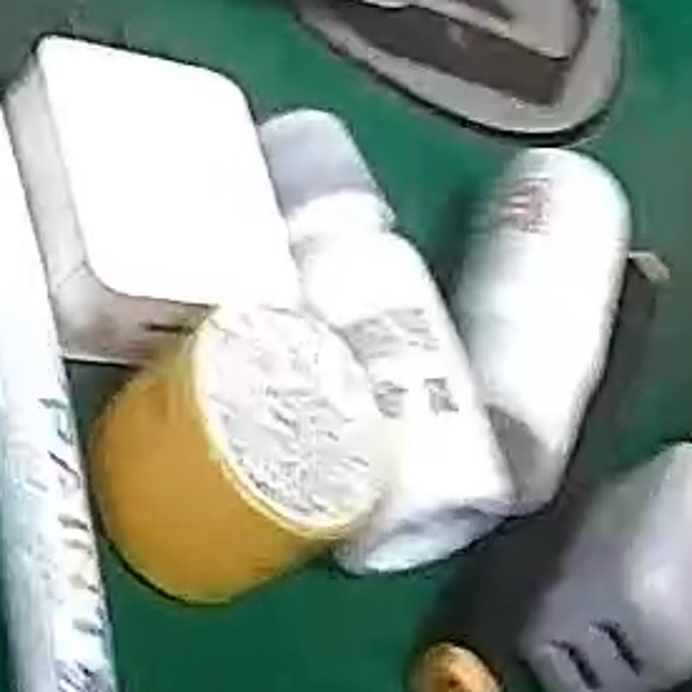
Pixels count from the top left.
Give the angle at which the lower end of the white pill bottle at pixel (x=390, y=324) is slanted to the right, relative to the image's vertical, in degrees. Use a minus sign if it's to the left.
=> 25
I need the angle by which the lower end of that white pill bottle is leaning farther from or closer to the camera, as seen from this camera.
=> 21° closer to the camera
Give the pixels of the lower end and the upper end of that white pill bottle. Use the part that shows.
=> (x=484, y=541) and (x=283, y=113)
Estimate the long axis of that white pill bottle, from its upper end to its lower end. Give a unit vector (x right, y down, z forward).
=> [0.42, 0.84, -0.35]
